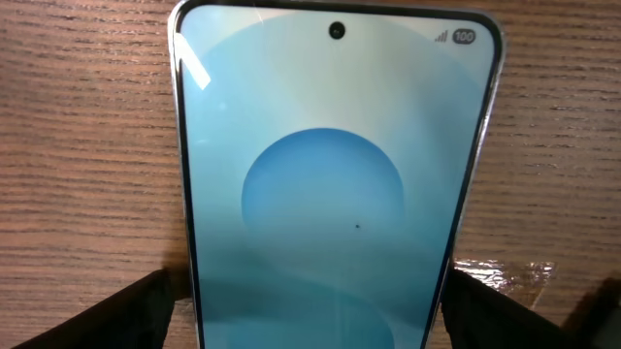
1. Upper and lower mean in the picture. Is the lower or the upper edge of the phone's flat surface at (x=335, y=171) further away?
the lower edge
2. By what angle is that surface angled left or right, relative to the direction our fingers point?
1° right
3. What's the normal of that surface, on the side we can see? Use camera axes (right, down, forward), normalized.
(0.02, 0.33, -0.94)
